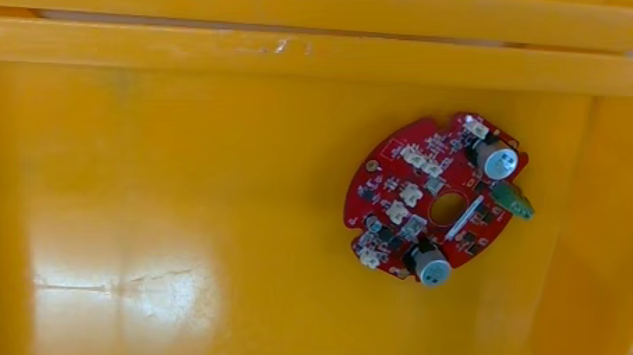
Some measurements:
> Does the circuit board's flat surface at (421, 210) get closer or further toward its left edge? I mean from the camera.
closer
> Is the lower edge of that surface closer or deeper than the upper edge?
deeper
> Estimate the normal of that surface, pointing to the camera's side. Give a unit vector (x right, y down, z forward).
x=0.24, y=0.50, z=-0.83
